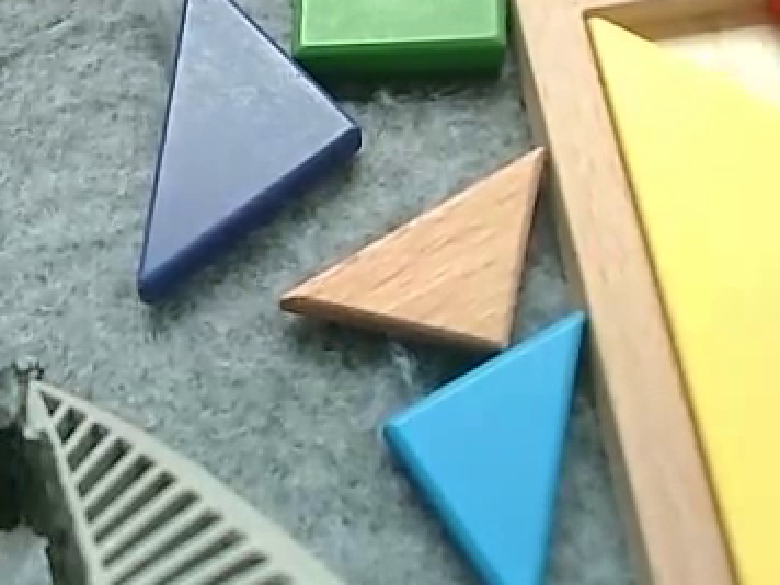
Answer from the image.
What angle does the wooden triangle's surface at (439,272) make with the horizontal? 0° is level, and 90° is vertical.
1 deg

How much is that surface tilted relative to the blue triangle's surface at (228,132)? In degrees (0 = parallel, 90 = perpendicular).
0 deg

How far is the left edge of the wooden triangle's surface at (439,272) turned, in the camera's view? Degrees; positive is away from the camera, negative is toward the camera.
-4

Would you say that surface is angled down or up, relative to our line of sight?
up

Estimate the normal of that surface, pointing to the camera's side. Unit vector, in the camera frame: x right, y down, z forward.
(0.03, -0.31, -0.95)

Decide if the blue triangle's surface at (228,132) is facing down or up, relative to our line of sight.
up

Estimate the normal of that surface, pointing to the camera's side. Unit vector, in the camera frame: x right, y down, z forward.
(0.03, -0.32, -0.95)

